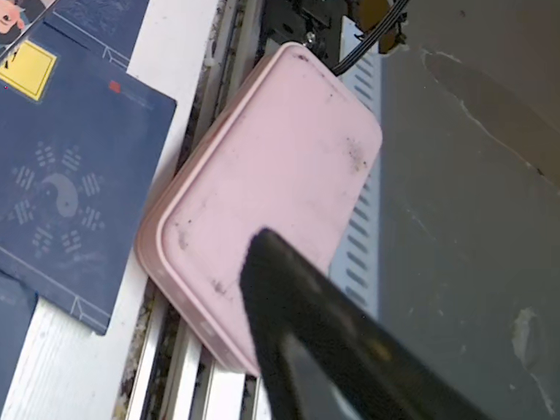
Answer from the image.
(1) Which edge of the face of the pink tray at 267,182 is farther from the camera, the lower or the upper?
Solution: upper
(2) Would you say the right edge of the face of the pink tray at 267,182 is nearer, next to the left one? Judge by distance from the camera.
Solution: no
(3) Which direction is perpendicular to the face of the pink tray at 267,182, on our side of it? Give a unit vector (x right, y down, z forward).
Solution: [0.64, -0.22, -0.73]
